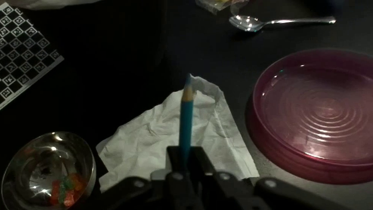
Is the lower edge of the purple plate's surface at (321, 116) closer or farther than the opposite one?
closer
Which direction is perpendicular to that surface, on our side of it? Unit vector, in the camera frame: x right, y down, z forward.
(-0.07, -0.63, -0.78)
